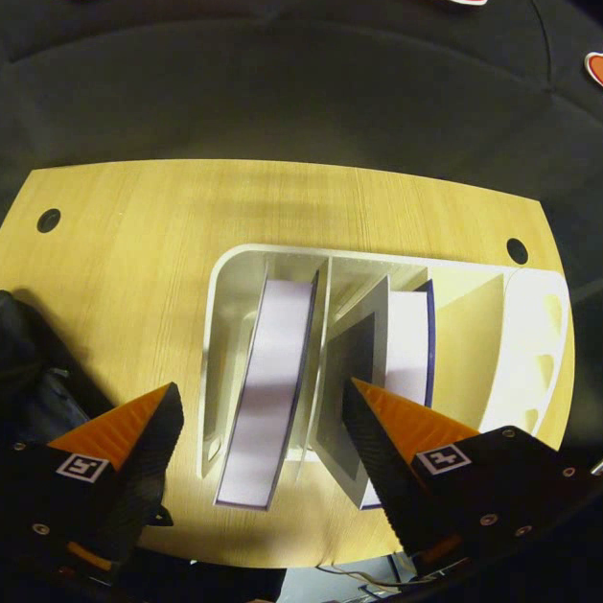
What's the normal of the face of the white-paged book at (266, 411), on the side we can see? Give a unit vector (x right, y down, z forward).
[0.11, -0.28, -0.95]

